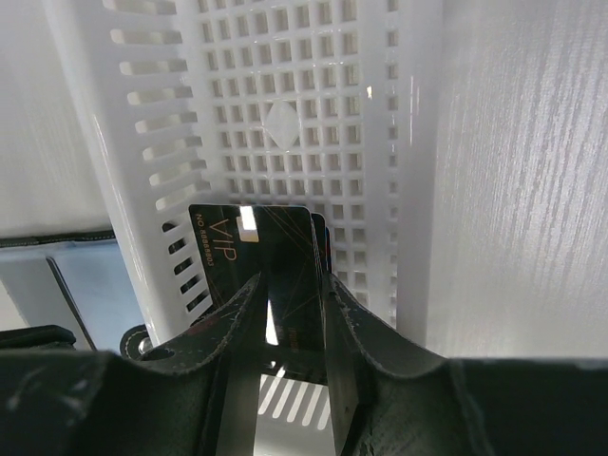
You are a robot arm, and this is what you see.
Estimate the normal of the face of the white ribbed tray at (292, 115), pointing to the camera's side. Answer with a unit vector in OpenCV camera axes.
x=-0.35, y=0.39, z=-0.85
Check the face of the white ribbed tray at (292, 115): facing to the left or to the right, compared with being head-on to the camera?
Left.
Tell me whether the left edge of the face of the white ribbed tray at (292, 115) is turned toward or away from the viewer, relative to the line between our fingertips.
Away.
